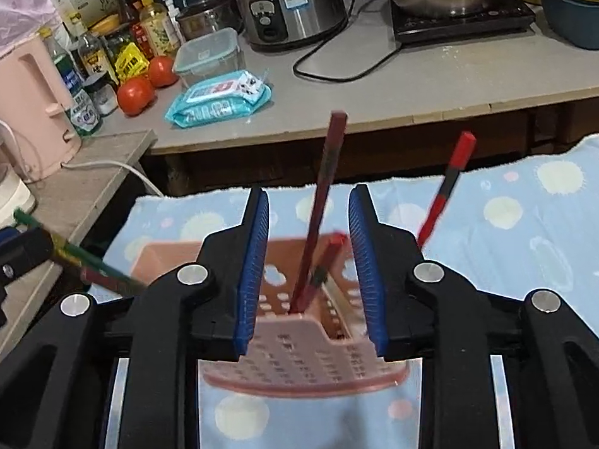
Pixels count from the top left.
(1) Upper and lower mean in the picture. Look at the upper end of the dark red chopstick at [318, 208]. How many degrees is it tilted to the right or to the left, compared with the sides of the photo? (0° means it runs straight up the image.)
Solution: 13° to the right
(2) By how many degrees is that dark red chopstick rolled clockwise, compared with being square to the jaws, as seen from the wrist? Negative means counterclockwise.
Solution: 10
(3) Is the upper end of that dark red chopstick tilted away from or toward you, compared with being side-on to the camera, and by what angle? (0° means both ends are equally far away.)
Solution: 31° toward me
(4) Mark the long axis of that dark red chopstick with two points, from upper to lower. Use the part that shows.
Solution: [340, 111] and [295, 304]
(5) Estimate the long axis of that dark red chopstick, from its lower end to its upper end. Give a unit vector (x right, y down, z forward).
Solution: (0.17, -0.83, -0.52)
